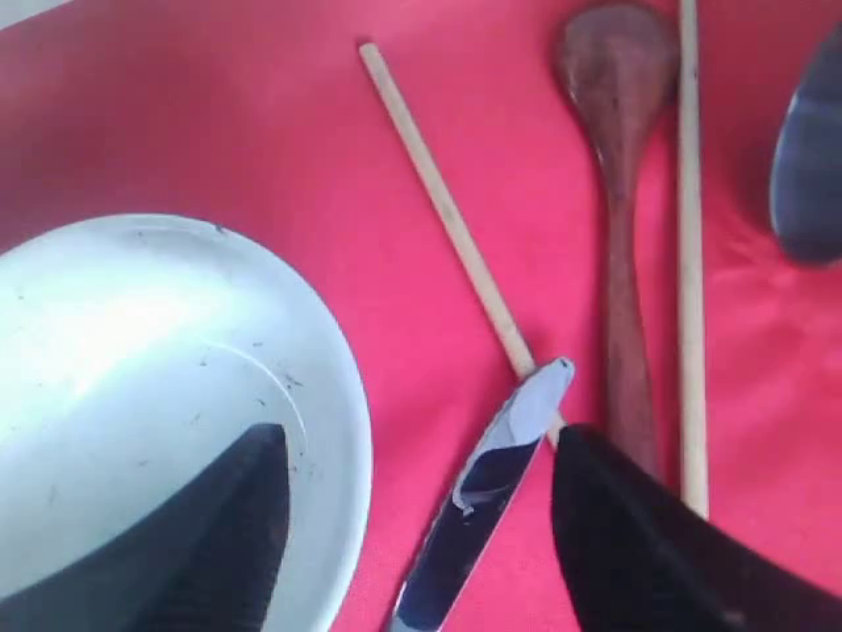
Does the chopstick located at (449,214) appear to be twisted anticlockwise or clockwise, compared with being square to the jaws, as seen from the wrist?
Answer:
Anticlockwise
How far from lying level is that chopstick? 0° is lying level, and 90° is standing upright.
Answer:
0 degrees
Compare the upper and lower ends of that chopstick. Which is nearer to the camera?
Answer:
Lower
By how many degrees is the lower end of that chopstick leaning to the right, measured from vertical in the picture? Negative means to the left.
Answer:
26
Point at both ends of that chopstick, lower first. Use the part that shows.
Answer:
(529,375) and (365,43)
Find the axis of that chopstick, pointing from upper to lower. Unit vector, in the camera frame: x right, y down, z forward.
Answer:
x=0.40, y=0.88, z=-0.27
